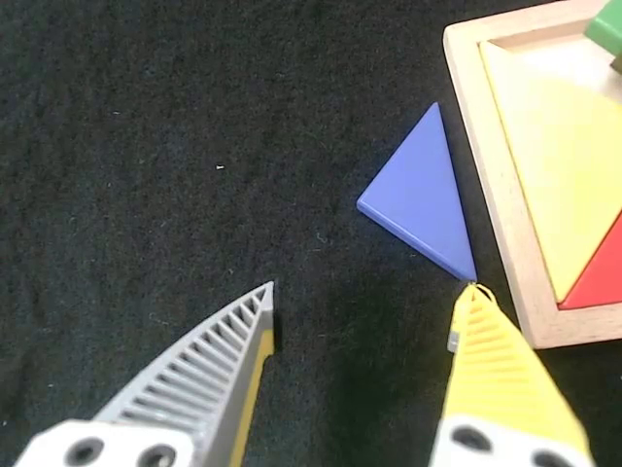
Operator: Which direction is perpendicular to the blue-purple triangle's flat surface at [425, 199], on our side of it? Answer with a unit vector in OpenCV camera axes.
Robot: [-0.13, -0.28, -0.95]
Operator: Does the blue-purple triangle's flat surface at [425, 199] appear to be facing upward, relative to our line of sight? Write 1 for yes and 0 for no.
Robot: 1
